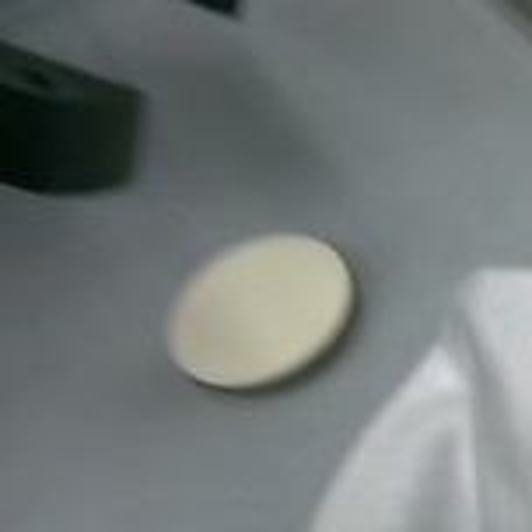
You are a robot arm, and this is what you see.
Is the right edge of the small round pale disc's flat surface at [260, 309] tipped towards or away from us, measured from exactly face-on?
Towards
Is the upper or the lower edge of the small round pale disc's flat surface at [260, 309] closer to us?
The lower edge
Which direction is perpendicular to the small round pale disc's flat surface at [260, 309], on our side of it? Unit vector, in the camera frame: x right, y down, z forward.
x=-0.48, y=-0.56, z=-0.68
